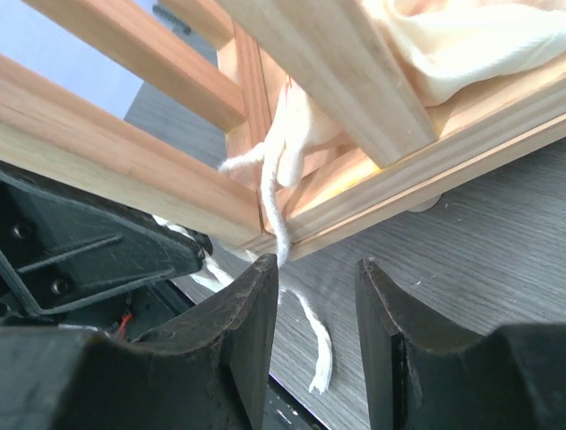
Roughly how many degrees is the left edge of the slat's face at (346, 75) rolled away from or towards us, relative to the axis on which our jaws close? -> Towards by 12°
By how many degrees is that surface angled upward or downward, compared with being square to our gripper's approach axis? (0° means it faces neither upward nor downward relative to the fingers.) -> Down by 9°
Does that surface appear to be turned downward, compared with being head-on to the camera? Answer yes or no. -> Yes
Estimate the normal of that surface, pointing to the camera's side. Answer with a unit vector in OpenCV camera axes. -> [0.16, 0.83, -0.54]
